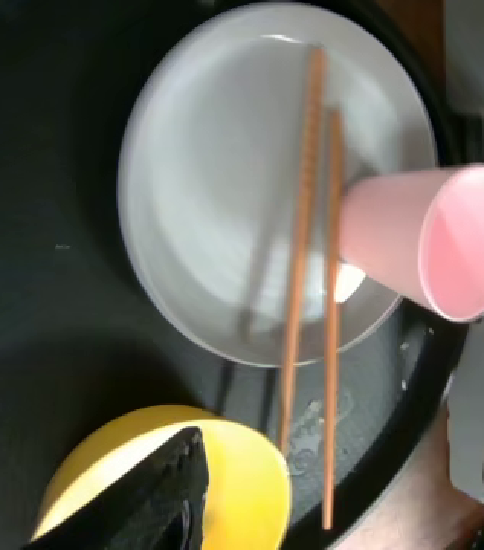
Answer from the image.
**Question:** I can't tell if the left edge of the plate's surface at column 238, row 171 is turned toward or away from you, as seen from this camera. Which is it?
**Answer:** Toward.

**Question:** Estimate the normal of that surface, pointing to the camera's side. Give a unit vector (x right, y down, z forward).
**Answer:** (0.41, 0.22, -0.89)

